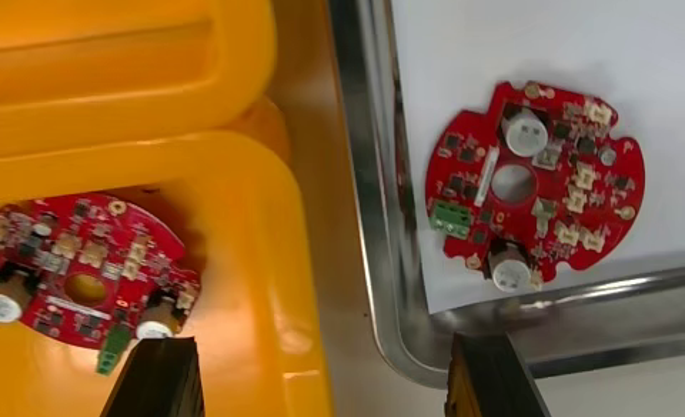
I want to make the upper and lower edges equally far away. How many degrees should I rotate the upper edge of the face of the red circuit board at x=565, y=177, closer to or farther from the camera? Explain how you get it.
Normal (right, down, forward): (-0.11, 0.47, -0.87)
Result: Turn it farther from the camera by 26 degrees
